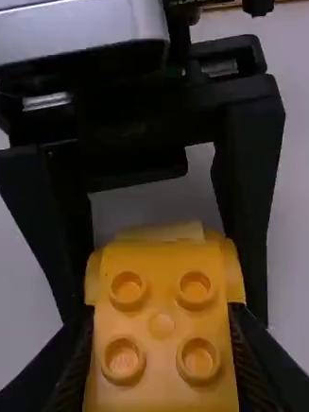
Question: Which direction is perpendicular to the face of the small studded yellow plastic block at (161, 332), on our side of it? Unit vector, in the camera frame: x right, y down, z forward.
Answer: x=-0.05, y=-0.57, z=-0.82

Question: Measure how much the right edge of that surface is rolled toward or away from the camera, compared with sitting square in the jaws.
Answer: 1° toward the camera

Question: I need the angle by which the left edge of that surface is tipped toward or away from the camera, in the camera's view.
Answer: 2° away from the camera

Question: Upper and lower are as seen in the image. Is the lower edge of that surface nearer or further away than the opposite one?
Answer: nearer

